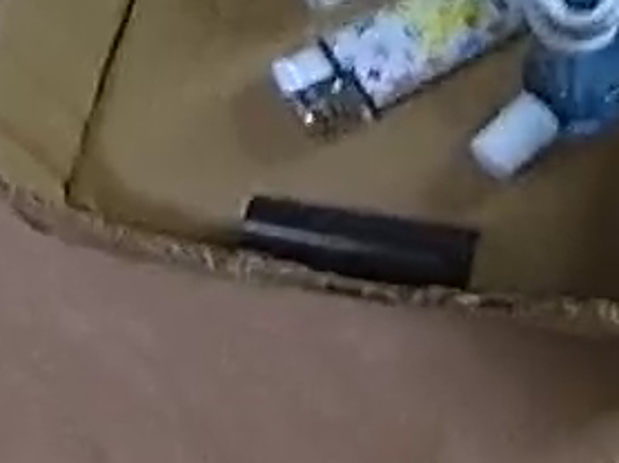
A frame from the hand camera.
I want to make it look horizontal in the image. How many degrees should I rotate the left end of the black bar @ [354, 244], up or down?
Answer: Turn it down by 10 degrees
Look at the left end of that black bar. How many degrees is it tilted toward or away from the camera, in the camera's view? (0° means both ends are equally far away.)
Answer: Away from the camera by 5 degrees
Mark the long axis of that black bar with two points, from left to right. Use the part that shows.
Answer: [236, 219] and [474, 263]
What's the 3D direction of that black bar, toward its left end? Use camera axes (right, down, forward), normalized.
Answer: x=-0.97, y=-0.22, z=0.12
